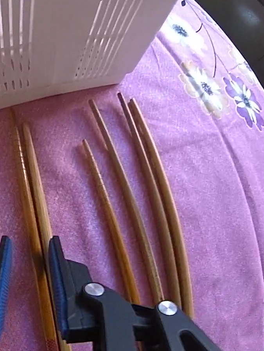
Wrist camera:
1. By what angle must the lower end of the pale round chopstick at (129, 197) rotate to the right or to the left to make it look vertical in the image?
turn it 19° left
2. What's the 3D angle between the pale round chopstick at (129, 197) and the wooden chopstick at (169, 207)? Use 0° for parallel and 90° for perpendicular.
4°
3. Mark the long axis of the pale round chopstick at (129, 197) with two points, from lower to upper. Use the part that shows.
(157, 298) and (90, 100)
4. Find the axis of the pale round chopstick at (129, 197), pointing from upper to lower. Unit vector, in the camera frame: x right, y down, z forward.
x=0.36, y=0.93, z=-0.09
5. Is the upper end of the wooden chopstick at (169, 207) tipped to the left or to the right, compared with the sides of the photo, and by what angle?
15° left
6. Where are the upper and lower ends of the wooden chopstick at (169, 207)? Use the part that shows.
(131, 99) and (189, 318)
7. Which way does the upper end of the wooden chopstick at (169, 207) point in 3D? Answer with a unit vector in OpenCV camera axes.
x=-0.31, y=-0.94, z=0.13
